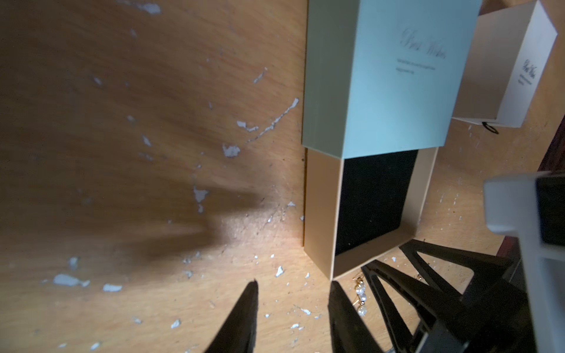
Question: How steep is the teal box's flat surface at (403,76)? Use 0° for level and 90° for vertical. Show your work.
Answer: Normal (right, down, forward): x=0.45, y=0.30, z=-0.84
Up: x=0.46, y=0.31, z=-0.83
Result: 1 deg

